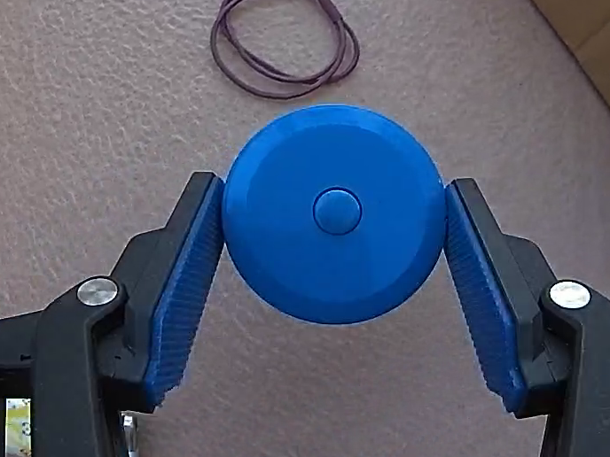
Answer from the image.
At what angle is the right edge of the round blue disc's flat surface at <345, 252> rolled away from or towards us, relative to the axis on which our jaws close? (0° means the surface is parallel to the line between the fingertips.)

away by 3°

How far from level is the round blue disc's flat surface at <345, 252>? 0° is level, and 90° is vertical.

11°

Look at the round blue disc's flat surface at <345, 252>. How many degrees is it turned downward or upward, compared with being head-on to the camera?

0°

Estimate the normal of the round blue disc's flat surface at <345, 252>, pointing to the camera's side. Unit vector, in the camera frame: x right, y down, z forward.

[0.01, -0.05, -1.00]

